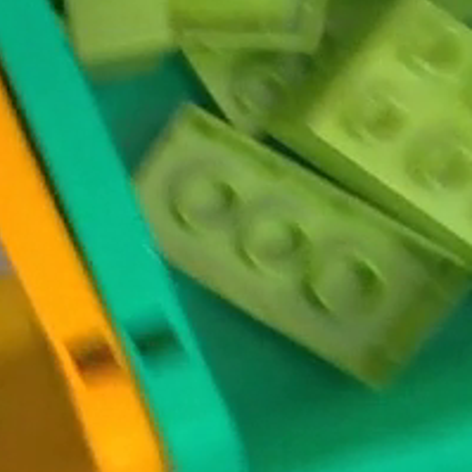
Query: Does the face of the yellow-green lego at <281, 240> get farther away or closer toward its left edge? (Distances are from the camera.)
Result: closer
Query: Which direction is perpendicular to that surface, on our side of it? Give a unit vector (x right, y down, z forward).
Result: (0.18, 0.00, -0.98)
